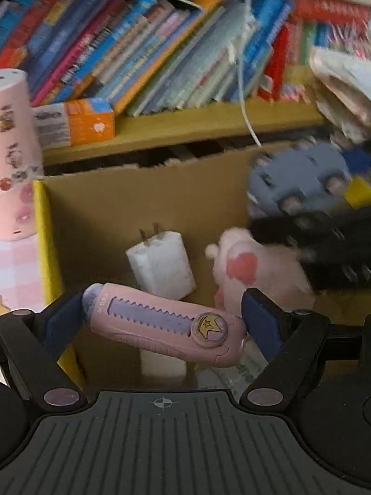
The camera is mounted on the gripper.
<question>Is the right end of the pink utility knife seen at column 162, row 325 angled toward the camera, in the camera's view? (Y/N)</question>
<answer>Y</answer>
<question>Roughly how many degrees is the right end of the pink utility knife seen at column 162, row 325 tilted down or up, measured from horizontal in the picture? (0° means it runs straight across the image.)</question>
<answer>down by 16 degrees</answer>
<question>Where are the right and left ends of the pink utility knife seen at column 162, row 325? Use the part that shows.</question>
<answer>column 243, row 347 and column 81, row 299</answer>
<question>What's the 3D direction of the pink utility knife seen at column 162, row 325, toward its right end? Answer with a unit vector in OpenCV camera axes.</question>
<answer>[0.96, 0.24, -0.15]</answer>
